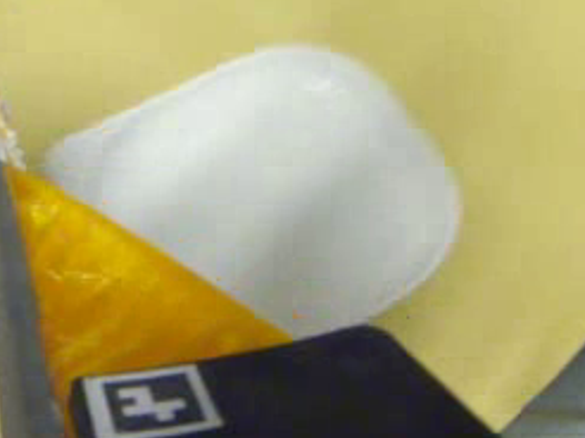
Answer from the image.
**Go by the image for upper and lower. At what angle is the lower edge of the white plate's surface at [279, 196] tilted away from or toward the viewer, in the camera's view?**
Toward the viewer by 16 deg.

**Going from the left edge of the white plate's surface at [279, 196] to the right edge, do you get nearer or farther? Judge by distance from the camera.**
Farther.

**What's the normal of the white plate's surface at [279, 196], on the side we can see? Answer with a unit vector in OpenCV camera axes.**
(0.20, -0.23, -0.95)

